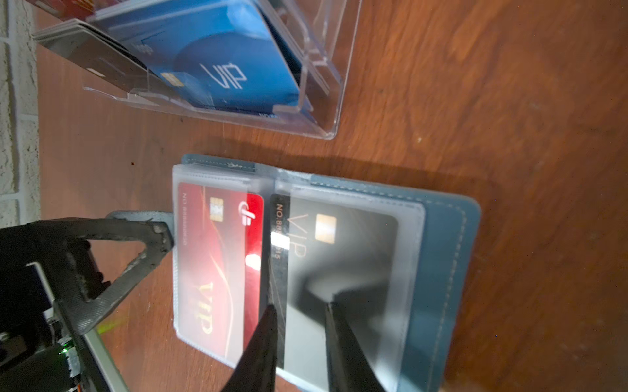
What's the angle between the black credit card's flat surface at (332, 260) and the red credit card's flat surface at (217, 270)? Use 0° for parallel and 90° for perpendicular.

2 deg

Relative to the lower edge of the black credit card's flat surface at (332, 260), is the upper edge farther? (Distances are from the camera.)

no

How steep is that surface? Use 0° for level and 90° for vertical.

6 deg

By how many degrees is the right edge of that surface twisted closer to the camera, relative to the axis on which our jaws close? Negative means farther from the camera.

26

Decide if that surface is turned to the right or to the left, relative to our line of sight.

left

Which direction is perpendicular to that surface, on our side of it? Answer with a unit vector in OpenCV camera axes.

[-0.38, 0.13, -0.92]

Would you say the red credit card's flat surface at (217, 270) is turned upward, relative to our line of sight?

no

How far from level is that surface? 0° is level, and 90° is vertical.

7 deg

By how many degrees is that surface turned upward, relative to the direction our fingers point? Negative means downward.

20

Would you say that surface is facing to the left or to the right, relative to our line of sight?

left

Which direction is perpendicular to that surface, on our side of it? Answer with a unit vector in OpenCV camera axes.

[-0.35, 0.12, -0.93]

